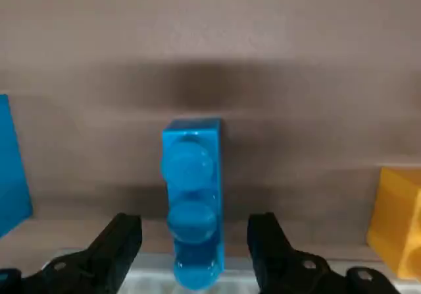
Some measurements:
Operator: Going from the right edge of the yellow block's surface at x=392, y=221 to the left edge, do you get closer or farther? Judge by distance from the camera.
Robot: farther
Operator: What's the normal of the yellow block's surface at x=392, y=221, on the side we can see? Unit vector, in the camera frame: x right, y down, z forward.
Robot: [-1.00, -0.03, 0.03]
